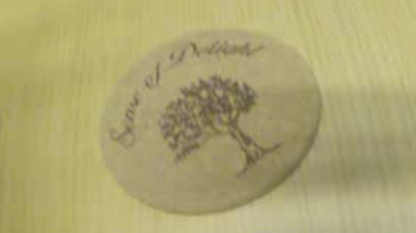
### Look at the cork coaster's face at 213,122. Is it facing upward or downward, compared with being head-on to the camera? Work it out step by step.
Normal (right, down, forward): x=-0.30, y=-0.53, z=-0.79
Result: Up.

